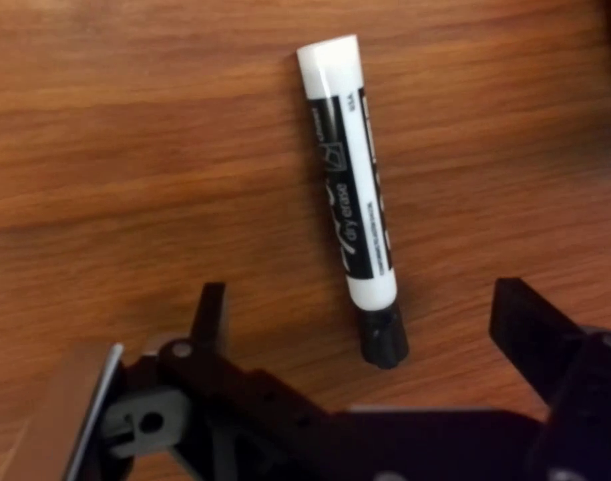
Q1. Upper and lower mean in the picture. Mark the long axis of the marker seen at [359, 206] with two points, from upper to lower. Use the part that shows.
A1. [327, 40] and [389, 368]

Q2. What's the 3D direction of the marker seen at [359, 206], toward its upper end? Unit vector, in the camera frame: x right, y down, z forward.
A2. (-0.22, -0.91, -0.36)

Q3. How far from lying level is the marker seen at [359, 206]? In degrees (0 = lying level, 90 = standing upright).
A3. 1 degree

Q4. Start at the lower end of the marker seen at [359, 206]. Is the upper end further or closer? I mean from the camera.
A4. closer

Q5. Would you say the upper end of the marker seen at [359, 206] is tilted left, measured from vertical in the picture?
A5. yes

